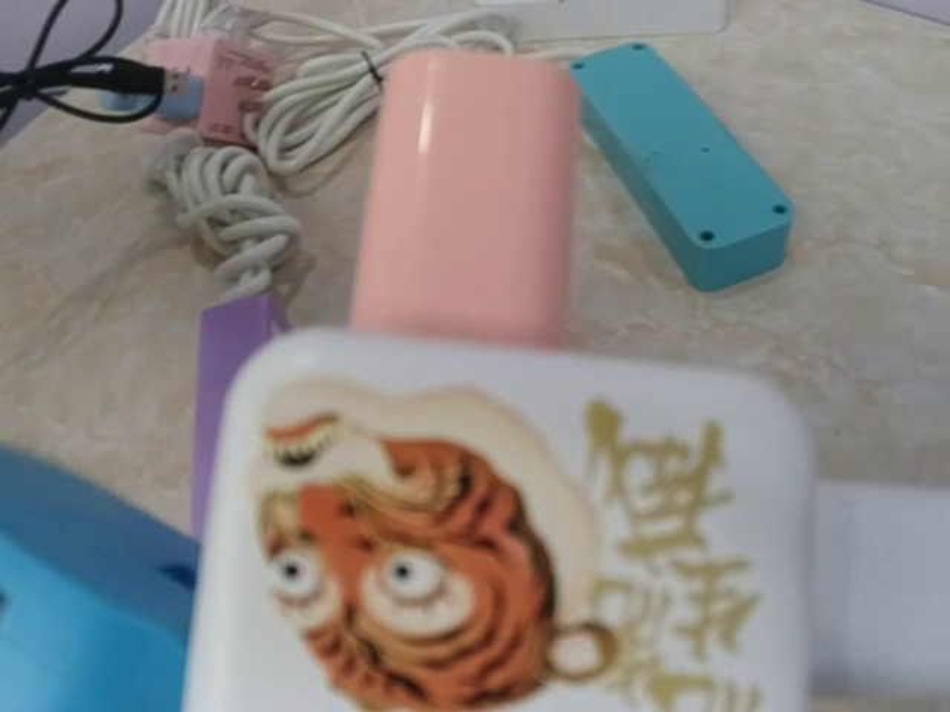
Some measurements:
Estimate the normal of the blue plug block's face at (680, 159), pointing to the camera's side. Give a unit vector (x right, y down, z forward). (-0.22, -0.56, -0.80)
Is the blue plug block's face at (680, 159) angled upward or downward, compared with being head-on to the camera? up
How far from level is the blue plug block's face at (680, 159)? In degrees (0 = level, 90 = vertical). 1°
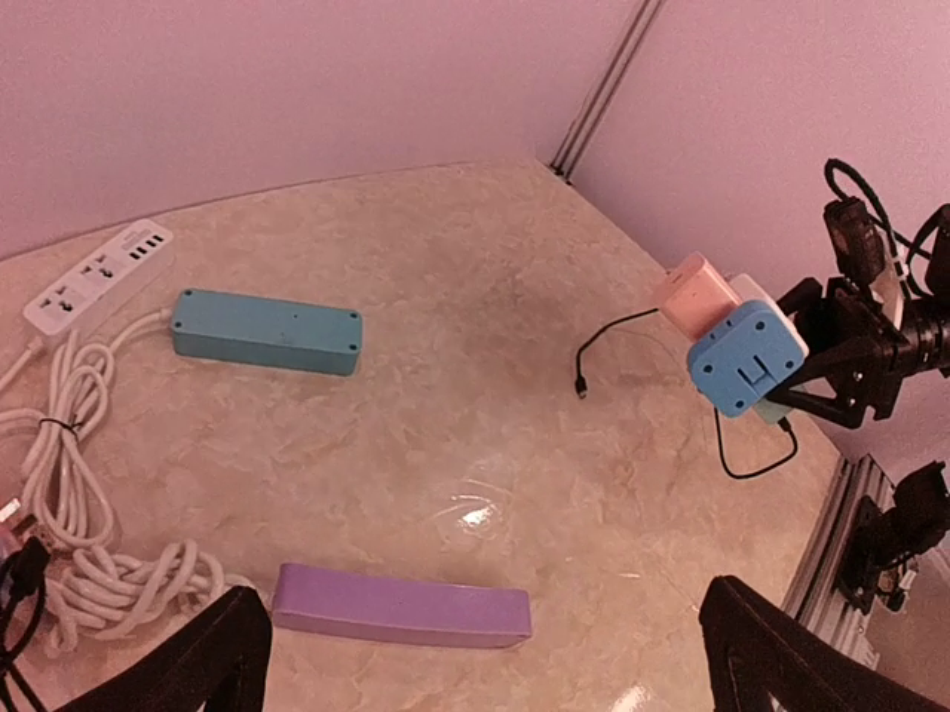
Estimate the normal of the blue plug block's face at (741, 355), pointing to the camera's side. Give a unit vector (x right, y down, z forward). (-0.15, 0.44, -0.89)
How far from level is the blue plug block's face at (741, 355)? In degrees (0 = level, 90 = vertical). 74°
